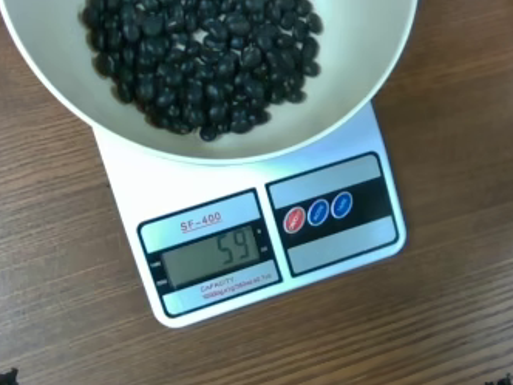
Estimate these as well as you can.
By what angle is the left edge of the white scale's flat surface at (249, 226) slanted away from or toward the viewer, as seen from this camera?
7 degrees toward the viewer
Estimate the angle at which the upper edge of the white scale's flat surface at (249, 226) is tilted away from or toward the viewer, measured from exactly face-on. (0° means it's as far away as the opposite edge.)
6 degrees toward the viewer
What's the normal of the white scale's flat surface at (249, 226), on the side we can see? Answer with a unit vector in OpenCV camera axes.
(0.14, 0.03, -0.99)
